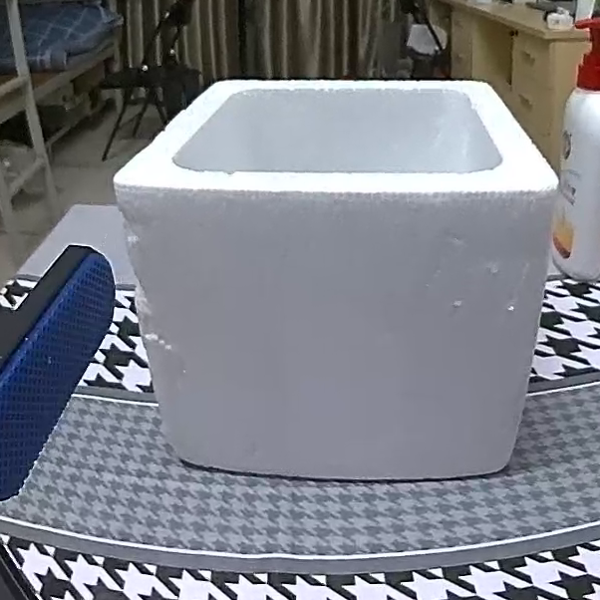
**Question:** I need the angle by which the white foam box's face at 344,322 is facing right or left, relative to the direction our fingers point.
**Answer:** left by 2 degrees

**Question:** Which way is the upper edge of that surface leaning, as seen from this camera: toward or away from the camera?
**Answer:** toward the camera

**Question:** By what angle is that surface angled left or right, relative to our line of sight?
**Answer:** left by 4 degrees

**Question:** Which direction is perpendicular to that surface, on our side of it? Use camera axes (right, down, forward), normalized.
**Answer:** (-0.12, 0.54, -0.83)

